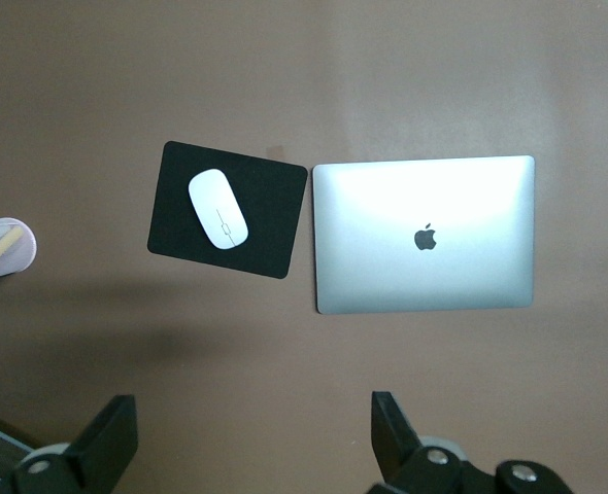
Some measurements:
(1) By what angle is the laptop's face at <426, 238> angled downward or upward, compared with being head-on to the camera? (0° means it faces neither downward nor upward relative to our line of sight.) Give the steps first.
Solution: Normal (right, down, forward): x=0.02, y=0.09, z=-1.00
Result: down by 4°
